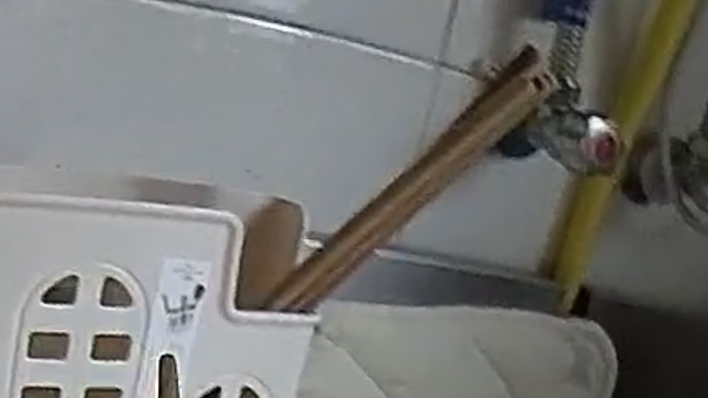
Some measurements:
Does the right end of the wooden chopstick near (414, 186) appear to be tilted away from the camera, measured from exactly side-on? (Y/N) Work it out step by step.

Ends: right (550, 63); left (281, 316)
Axis, left to right (right, down, forward): (0.67, -0.69, -0.28)
Result: N

